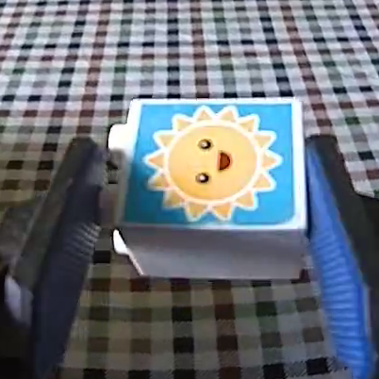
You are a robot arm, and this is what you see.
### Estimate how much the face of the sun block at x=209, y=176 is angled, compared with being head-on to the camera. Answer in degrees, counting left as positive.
3

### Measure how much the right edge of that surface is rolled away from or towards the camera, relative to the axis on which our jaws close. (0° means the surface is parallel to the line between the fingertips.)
towards by 5°

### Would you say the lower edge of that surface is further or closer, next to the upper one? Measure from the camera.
closer

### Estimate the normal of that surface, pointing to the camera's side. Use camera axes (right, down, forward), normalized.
x=-0.08, y=-0.43, z=-0.90

